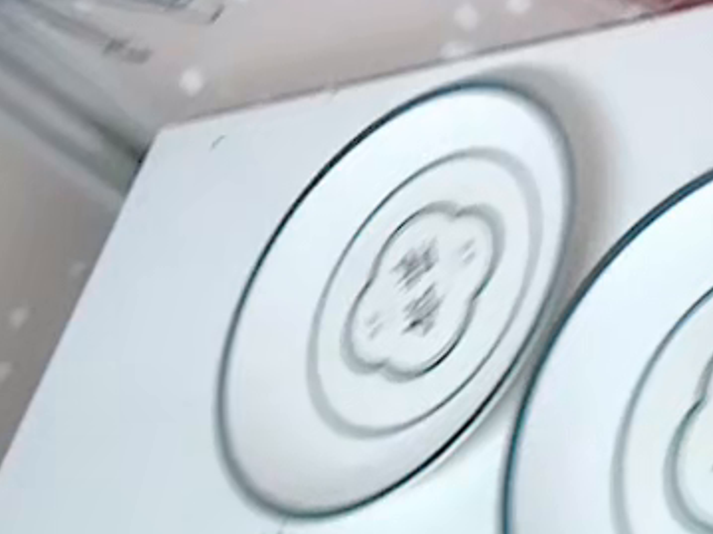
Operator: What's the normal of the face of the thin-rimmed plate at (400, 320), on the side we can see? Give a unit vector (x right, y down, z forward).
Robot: [-0.68, -0.46, -0.56]
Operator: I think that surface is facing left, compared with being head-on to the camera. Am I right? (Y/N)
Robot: Y
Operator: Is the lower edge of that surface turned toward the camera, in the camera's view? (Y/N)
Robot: Y
